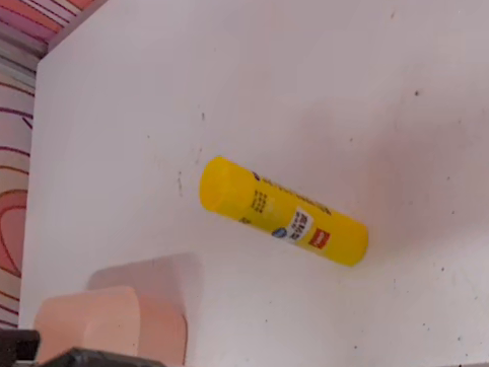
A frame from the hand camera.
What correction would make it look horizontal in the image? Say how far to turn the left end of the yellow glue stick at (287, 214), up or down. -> Turn it down by 24 deg.
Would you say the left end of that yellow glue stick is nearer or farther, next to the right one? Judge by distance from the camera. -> Nearer.
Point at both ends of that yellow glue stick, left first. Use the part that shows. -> (201, 177) and (366, 250)
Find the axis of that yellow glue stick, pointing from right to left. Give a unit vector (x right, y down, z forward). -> x=-0.81, y=-0.31, z=-0.51
